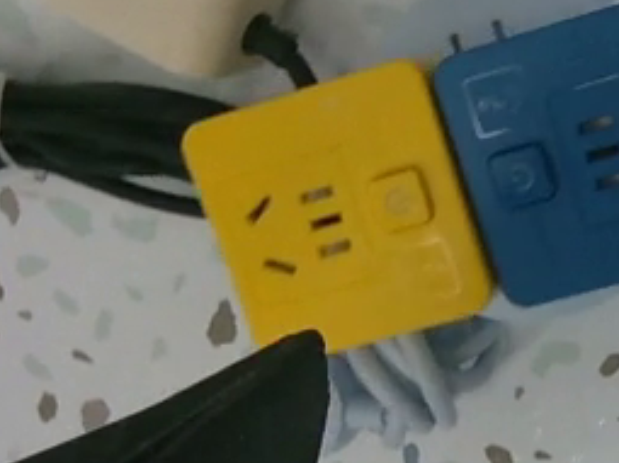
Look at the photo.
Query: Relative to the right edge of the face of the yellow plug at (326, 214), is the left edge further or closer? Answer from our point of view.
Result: Further.
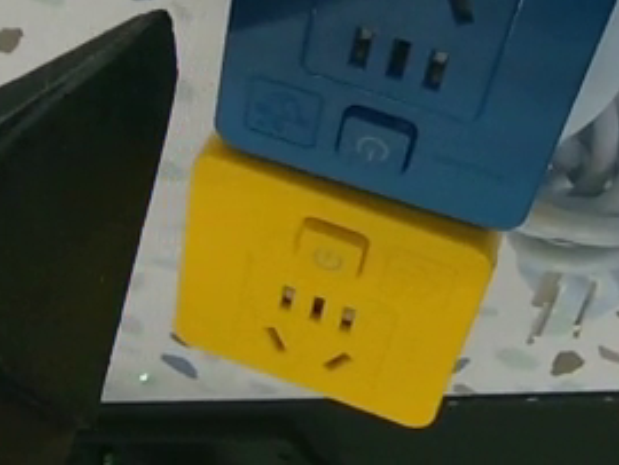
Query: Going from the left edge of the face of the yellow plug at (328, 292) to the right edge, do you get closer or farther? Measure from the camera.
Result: Closer.
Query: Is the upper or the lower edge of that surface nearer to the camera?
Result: Upper.
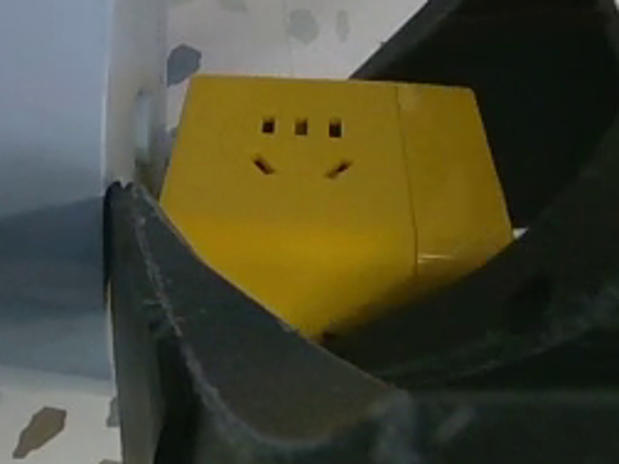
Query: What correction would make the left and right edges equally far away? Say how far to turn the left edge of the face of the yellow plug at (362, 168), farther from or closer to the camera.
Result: Turn it 4 degrees farther from the camera.
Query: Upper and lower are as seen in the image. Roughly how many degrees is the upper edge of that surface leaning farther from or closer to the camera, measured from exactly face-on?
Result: 53 degrees farther.
